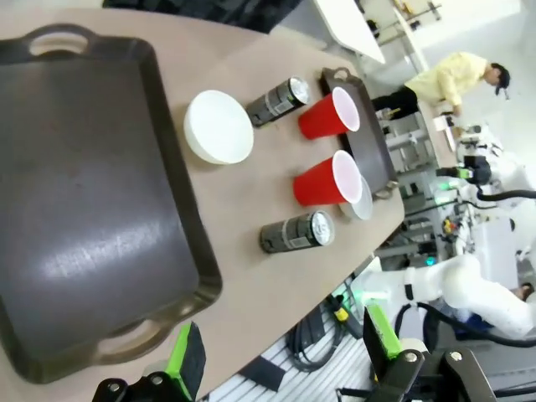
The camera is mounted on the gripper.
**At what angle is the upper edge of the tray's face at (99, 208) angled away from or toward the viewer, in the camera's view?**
12° away

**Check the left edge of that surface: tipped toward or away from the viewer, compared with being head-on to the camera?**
Toward

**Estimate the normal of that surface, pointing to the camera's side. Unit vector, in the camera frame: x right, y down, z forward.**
[0.71, -0.21, -0.67]

